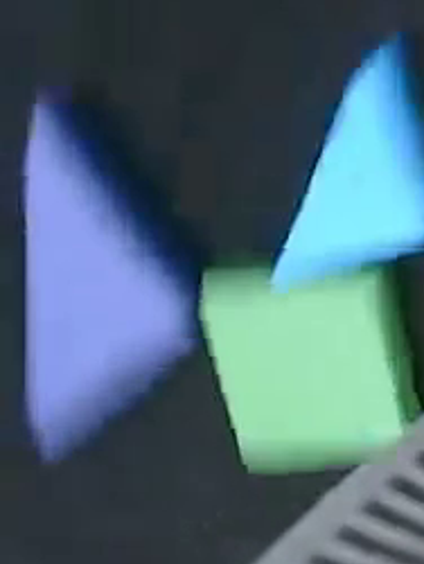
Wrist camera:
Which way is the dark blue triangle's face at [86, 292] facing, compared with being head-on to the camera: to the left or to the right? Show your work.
Normal (right, down, forward): x=-0.51, y=0.39, z=-0.77
Result: Left
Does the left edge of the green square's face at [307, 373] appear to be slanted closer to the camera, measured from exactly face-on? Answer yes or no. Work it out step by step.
Normal (right, down, forward): x=-0.48, y=0.39, z=-0.78
Result: No
